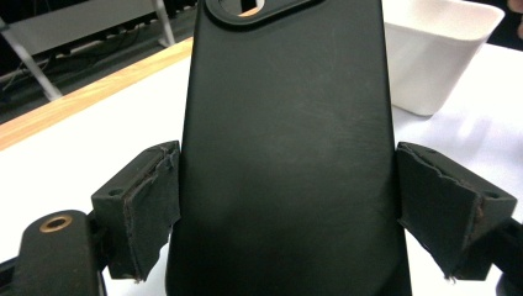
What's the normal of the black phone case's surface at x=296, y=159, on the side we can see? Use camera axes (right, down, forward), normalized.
(0.03, -0.22, -0.98)
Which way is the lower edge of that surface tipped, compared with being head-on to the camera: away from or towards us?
Towards
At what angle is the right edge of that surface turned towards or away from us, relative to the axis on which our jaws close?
2° away
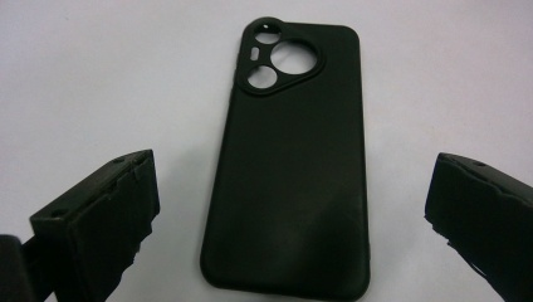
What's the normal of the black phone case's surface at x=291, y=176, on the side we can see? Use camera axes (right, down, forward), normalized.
(-0.03, -0.40, -0.92)
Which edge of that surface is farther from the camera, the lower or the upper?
Upper
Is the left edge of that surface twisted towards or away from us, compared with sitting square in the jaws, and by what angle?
2° away
